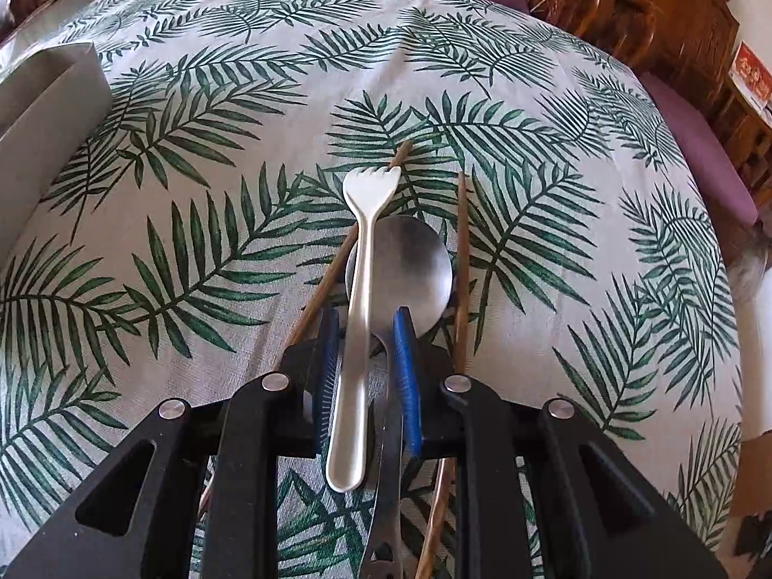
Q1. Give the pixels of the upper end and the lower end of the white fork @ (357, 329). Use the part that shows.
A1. (371, 164) and (344, 492)

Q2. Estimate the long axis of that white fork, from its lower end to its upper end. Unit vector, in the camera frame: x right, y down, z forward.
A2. x=0.06, y=-0.97, z=0.24

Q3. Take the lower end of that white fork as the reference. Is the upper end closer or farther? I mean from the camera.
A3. Farther

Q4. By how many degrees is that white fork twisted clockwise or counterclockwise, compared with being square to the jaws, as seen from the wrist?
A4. 5° clockwise

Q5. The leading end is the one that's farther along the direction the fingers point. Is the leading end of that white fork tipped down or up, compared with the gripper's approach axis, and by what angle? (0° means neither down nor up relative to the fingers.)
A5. 52° up

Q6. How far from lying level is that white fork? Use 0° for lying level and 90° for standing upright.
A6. 9°

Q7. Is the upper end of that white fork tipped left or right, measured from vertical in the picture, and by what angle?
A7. 5° right

